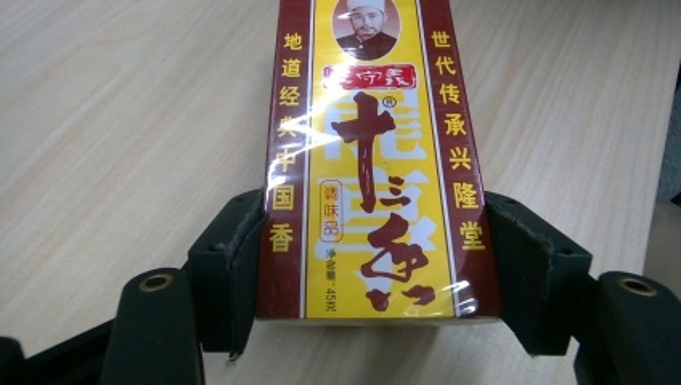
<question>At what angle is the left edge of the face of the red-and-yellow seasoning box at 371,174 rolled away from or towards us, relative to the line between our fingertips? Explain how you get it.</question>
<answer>Normal (right, down, forward): [-0.02, -0.37, -0.93]
Line between the fingertips: [1.00, 0.00, 0.00]
Result: 1° away</answer>
